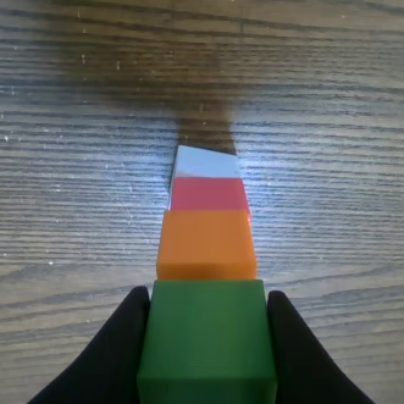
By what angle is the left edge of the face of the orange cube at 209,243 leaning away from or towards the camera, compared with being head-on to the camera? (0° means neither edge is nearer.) 0 degrees
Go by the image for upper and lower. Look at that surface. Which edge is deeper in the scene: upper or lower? upper
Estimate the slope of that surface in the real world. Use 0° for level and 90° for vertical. 83 degrees
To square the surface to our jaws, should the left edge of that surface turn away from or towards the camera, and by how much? 0 degrees
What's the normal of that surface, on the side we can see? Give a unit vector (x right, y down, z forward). [-0.01, -0.81, -0.59]
